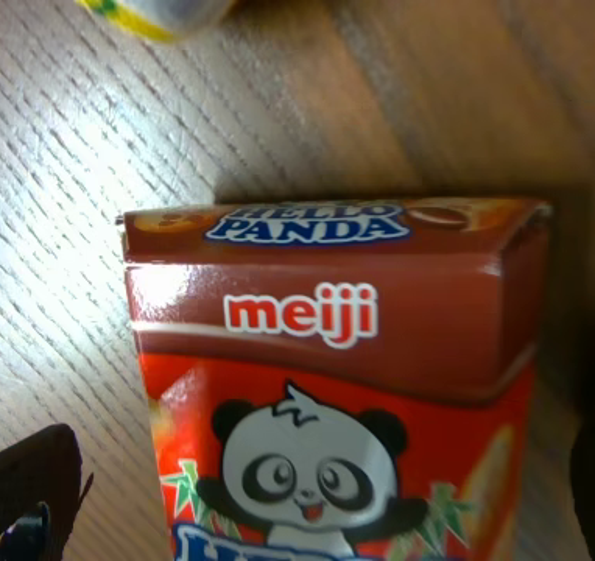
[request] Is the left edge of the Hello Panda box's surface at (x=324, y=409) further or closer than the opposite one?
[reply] Further.
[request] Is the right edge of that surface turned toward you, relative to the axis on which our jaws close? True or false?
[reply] True.
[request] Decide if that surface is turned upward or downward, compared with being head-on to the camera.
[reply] Downward.
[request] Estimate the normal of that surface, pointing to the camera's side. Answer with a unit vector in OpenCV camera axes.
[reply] x=-0.19, y=0.30, z=-0.93
